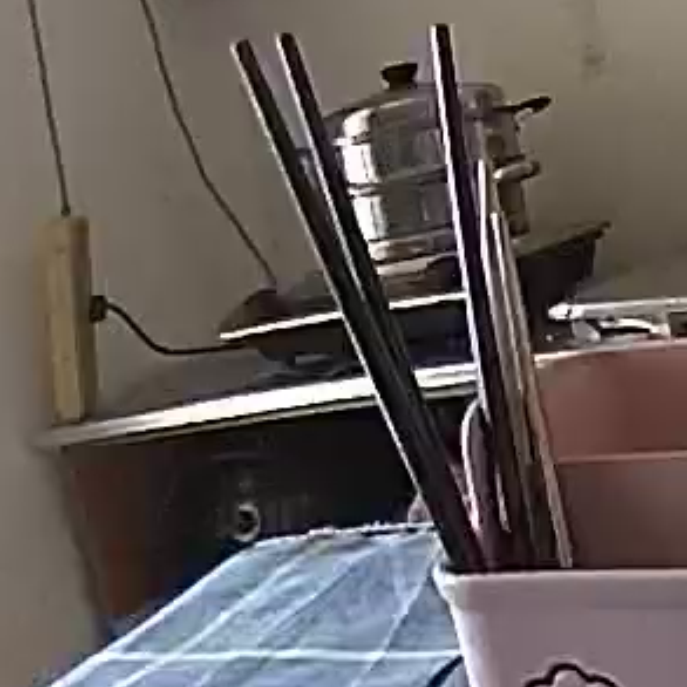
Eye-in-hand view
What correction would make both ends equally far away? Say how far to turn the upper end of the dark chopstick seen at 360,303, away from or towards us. turn it towards us by 1°
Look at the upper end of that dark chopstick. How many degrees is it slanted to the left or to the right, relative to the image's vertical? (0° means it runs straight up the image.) to the left by 22°
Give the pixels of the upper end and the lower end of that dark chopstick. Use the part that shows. 254,33 and 472,573
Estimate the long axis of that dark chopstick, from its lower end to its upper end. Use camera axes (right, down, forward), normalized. [-0.39, -0.92, 0.00]
